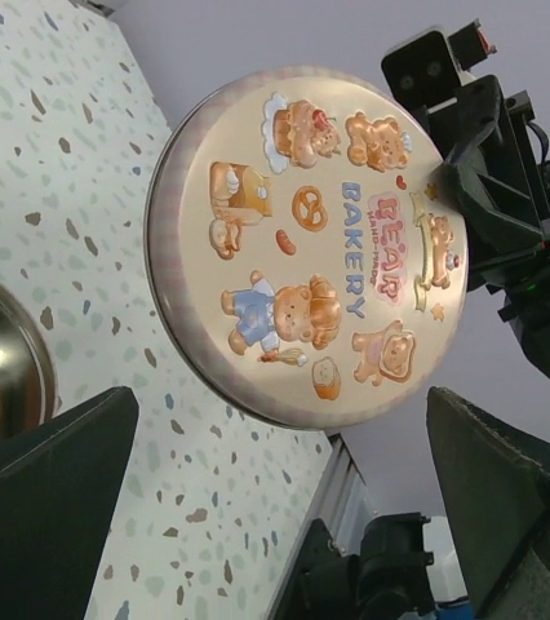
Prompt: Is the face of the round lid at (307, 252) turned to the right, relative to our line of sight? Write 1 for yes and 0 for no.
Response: 1

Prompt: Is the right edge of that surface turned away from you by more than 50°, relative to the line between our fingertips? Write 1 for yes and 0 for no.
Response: 0

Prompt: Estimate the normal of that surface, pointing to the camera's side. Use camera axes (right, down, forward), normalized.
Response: x=0.46, y=-0.04, z=-0.89

